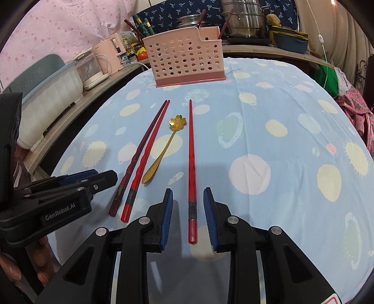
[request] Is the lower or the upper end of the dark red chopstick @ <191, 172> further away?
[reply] the upper end
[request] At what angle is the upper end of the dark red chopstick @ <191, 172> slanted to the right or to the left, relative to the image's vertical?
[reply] 1° to the left
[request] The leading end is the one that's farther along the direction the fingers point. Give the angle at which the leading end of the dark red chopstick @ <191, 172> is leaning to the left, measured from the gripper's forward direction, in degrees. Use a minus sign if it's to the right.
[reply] 0
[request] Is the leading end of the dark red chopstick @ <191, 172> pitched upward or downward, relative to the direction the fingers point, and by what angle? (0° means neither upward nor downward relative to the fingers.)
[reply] 34° upward
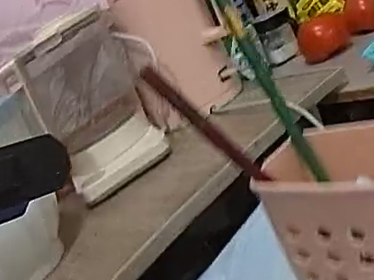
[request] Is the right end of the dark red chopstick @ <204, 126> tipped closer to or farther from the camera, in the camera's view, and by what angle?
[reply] 8° farther from the camera
